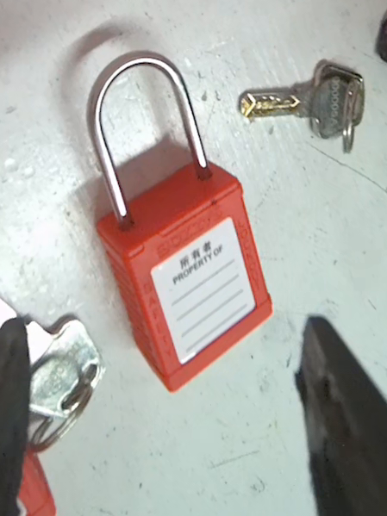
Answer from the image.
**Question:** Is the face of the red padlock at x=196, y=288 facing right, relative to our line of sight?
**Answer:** Yes

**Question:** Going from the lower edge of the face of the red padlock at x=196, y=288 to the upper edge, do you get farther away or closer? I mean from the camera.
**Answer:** Closer

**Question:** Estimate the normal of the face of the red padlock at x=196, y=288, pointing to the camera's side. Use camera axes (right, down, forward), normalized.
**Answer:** x=0.52, y=0.42, z=-0.75

